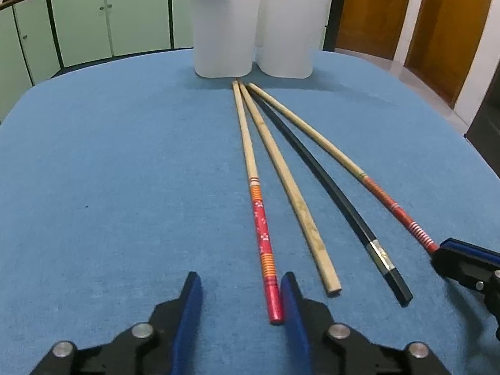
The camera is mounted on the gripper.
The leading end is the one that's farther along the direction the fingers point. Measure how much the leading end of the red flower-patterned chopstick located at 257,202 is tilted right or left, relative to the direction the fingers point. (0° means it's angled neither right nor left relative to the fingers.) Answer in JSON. {"direction": "left", "degrees": 7}
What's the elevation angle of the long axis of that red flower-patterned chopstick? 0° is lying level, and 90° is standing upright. 0°
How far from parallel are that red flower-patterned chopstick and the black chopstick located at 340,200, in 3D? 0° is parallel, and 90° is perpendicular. 15°
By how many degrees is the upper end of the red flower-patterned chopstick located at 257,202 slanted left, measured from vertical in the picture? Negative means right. 10
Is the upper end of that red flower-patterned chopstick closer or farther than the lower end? farther
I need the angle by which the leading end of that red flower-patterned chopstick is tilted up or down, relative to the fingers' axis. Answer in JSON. {"direction": "up", "degrees": 37}
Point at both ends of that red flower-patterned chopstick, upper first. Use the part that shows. 235,81 and 277,324
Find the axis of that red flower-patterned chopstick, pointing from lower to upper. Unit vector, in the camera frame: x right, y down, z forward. x=-0.11, y=-0.72, z=0.68
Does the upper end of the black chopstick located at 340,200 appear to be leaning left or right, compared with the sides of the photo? left
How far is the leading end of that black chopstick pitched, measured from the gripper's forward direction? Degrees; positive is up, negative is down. 36
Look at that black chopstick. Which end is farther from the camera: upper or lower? the upper end
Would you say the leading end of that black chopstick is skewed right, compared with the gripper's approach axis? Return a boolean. false
